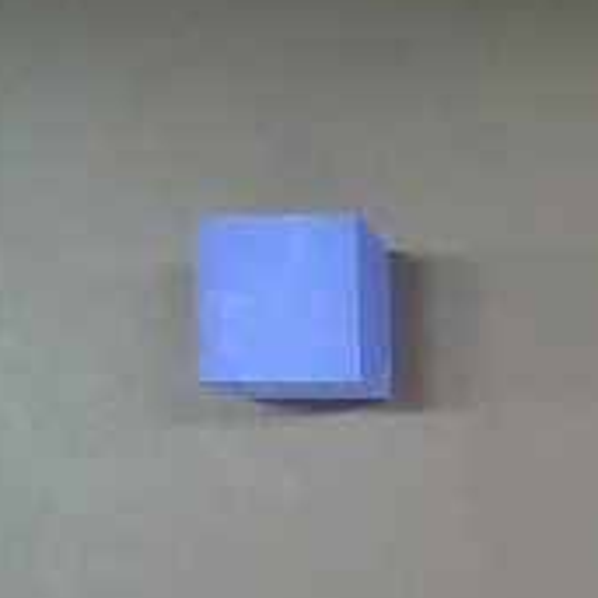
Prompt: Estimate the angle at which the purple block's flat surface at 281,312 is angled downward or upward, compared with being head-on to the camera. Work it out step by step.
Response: Normal (right, down, forward): x=-0.24, y=-0.17, z=-0.96
Result: Up by 9 degrees.

